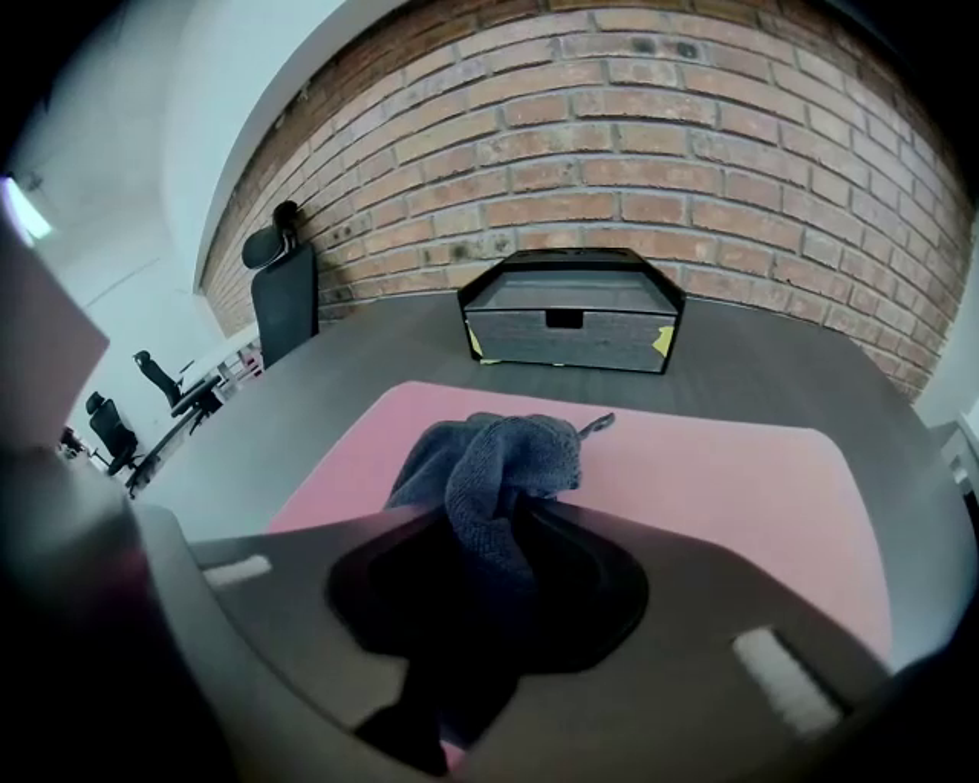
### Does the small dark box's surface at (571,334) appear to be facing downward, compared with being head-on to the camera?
Yes

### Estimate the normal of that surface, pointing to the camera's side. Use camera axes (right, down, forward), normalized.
x=-0.34, y=0.60, z=-0.72

